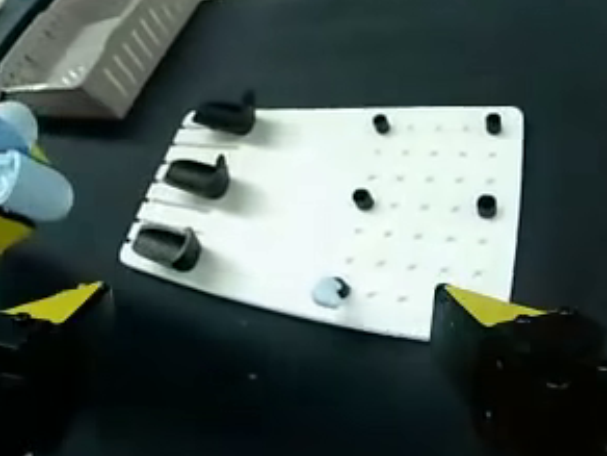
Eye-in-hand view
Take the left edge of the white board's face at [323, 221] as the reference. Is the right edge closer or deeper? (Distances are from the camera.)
Closer
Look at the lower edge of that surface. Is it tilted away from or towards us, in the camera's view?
Towards
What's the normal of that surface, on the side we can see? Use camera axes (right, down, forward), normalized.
x=-0.38, y=-0.41, z=-0.83
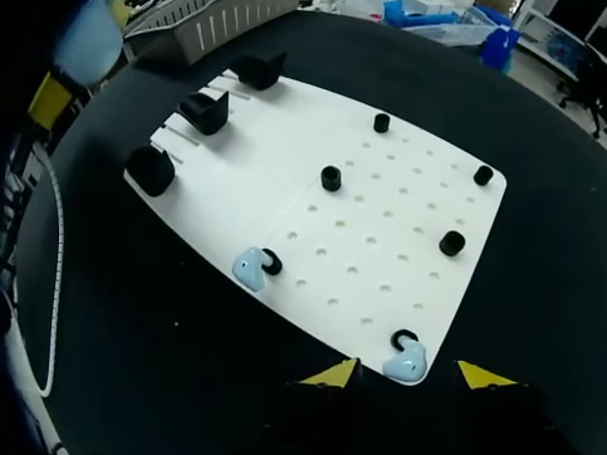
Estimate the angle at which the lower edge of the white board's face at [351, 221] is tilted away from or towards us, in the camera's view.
Towards by 27°
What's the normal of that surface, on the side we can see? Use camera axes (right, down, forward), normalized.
x=-0.17, y=-0.43, z=-0.89
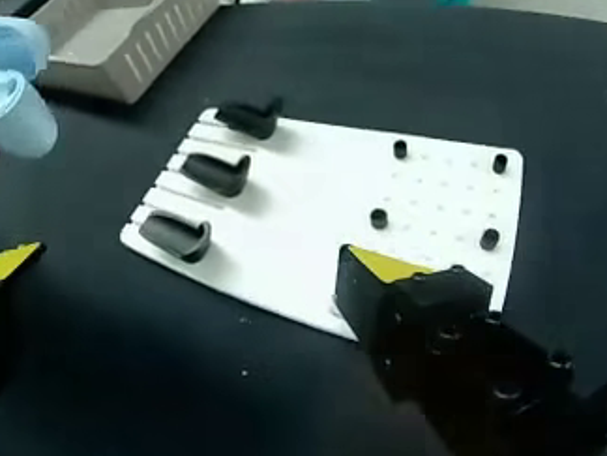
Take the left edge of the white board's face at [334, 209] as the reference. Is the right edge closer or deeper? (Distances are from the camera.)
Closer
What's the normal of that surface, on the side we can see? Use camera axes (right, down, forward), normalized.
x=-0.20, y=-0.45, z=-0.87
